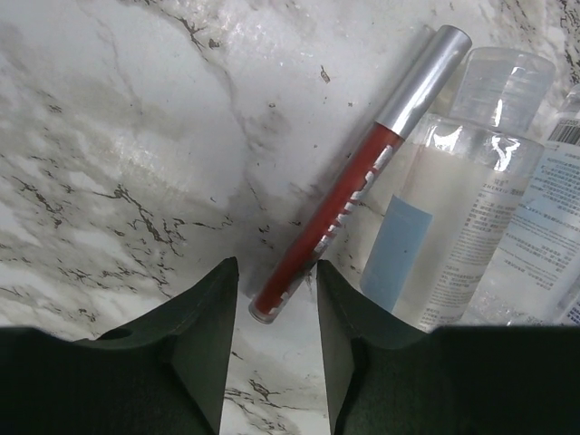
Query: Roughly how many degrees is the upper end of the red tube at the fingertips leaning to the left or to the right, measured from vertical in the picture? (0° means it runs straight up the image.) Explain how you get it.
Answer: Ends: upper [390, 130]; lower [257, 320]
Result: to the right by 35°
